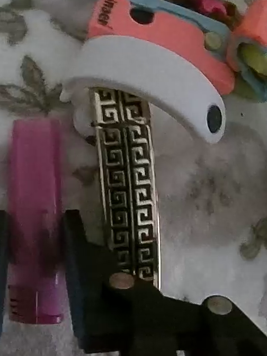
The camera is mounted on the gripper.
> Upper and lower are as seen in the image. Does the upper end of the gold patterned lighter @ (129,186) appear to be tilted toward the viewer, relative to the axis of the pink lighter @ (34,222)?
Yes.
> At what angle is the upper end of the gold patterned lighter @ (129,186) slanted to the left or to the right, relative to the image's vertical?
5 deg left.
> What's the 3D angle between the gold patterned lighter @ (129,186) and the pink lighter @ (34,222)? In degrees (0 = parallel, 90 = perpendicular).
12 deg.
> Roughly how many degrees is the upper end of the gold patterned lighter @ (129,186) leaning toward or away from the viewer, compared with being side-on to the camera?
4 deg toward.
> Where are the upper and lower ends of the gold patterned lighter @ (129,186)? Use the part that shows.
(116,84) and (135,289)
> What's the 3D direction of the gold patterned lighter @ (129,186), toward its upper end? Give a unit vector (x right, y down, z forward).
[-0.10, -0.99, -0.04]
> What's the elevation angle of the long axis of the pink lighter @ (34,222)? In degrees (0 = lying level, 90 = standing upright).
1 deg.
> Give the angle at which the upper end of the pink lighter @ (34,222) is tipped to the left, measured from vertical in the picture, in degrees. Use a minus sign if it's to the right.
1
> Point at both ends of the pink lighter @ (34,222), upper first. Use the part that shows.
(32,119) and (37,324)
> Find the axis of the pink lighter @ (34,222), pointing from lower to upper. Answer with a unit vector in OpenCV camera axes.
[-0.09, -0.98, 0.16]
